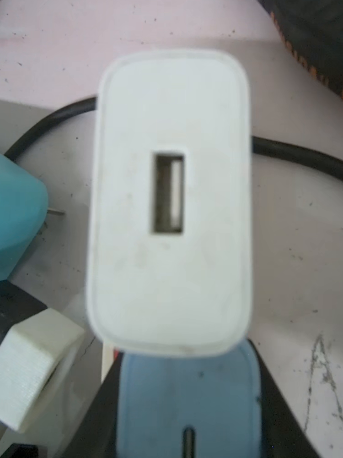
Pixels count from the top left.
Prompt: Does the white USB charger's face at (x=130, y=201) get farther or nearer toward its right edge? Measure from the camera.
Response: nearer

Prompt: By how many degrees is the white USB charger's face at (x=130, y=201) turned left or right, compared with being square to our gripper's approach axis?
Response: left by 5°

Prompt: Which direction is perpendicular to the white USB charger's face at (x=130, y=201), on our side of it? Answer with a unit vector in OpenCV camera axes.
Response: [-0.11, -0.05, -0.99]

